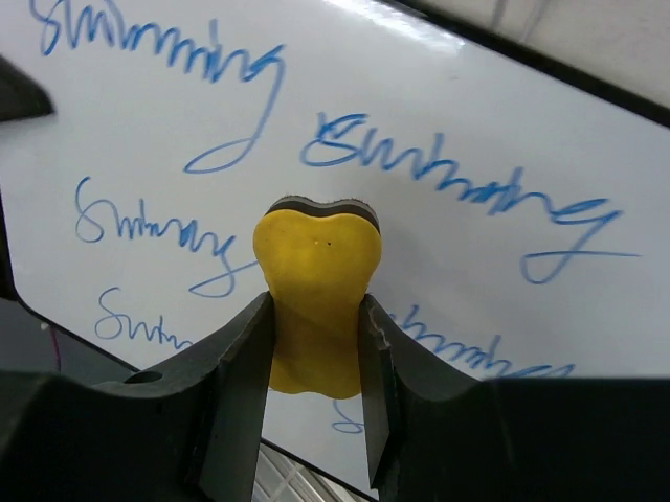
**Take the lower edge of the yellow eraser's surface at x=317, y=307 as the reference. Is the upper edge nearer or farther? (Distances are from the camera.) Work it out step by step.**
Normal (right, down, forward): [-0.04, 0.43, -0.90]
Result: nearer

